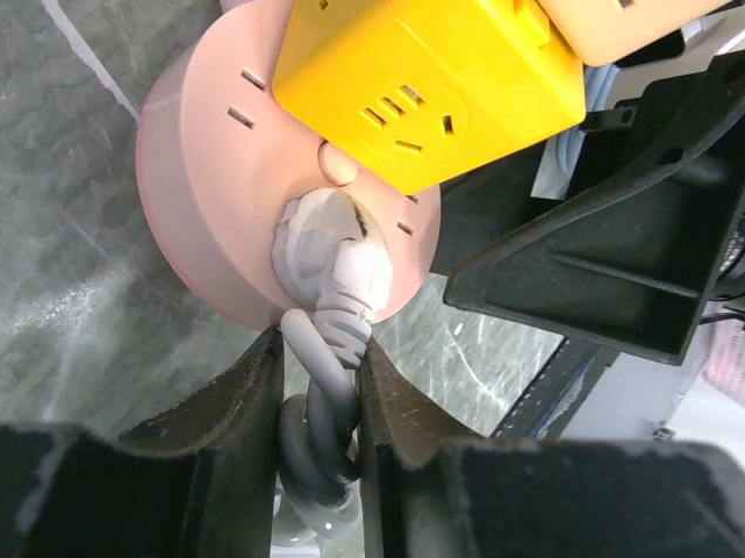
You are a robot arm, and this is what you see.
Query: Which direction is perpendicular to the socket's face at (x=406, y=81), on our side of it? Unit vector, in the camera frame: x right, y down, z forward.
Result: x=-0.26, y=0.90, z=-0.36
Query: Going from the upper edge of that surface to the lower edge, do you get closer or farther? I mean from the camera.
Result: Farther
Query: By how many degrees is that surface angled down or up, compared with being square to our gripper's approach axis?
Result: Down by 18°
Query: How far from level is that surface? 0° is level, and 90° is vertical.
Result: 69°
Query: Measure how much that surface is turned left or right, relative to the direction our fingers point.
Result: Left by 16°
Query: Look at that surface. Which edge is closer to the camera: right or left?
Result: Right
